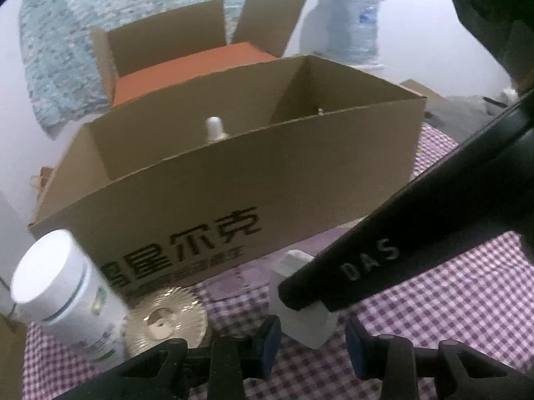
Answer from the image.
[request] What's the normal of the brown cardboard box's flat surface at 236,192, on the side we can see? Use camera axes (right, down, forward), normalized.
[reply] x=0.36, y=0.56, z=-0.75
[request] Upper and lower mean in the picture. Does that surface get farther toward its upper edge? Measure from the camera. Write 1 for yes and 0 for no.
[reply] 0
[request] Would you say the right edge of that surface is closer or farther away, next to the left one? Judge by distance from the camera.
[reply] Farther away
